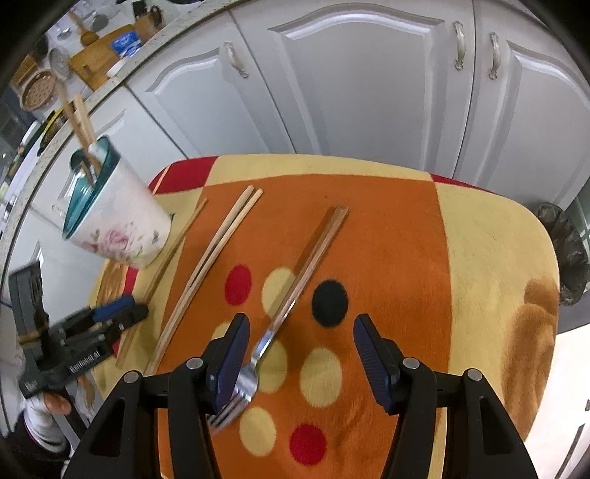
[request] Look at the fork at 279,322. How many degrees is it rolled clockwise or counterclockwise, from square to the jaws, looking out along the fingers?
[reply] 31° CW
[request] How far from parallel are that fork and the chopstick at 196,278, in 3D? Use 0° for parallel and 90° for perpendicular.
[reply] 1°
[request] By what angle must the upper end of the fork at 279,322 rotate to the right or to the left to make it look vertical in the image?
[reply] turn it 28° left
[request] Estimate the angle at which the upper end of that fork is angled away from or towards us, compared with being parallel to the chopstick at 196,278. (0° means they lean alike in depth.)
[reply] 1° towards
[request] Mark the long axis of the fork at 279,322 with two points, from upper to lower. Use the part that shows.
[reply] 341,205 and 215,435
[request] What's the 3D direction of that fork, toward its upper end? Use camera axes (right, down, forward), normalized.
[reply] (0.47, -0.83, 0.30)
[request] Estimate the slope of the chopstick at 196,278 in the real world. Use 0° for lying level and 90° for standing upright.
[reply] 0°
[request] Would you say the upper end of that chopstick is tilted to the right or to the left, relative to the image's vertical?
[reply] right
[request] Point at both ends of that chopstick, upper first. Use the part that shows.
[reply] 256,186 and 148,375
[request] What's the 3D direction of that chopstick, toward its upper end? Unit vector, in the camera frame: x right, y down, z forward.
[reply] (0.47, -0.82, 0.31)
